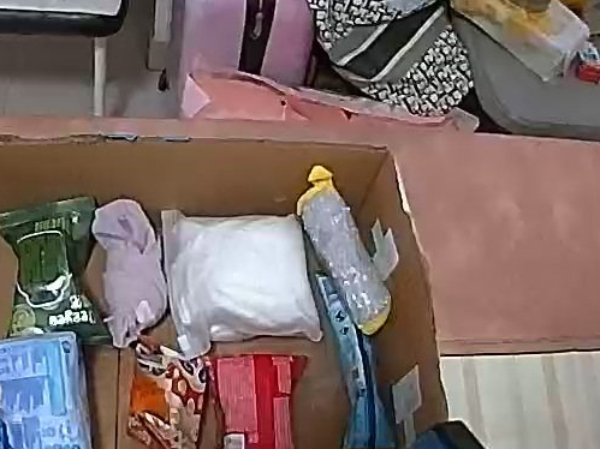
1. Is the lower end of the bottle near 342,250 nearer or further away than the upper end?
nearer
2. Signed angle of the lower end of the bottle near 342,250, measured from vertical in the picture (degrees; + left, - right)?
-26
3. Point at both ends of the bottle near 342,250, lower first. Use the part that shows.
380,329 and 303,171
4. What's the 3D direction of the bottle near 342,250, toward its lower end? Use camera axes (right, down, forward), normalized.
x=0.41, y=0.83, z=-0.37
